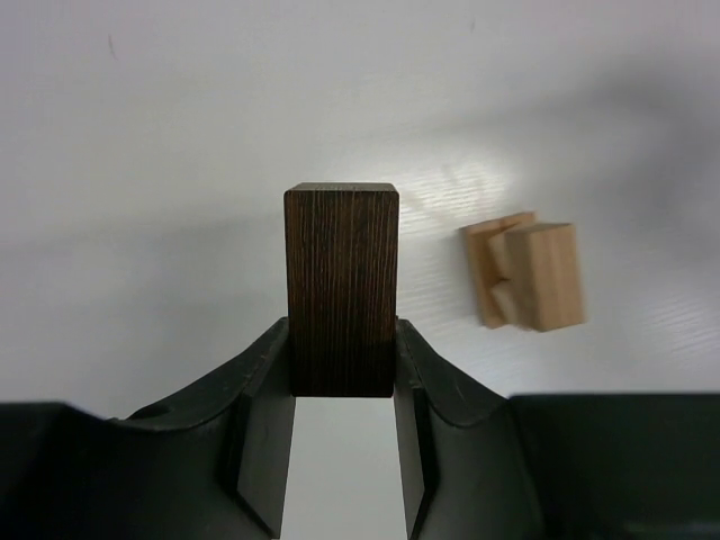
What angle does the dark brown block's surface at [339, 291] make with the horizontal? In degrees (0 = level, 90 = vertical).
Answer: 14 degrees
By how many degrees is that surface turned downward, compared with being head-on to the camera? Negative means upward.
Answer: 20
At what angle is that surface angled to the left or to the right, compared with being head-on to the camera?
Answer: 2 degrees to the left
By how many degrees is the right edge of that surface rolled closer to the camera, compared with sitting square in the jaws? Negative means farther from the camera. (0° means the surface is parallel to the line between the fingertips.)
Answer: -1
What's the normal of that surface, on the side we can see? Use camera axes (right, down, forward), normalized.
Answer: x=0.01, y=0.30, z=-0.95
